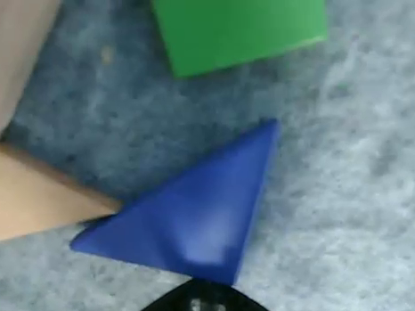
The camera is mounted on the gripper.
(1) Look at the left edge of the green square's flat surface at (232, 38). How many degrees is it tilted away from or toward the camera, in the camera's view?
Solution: 1 degree away
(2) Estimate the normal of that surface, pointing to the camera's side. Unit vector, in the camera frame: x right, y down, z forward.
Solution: x=-0.08, y=0.32, z=-0.95
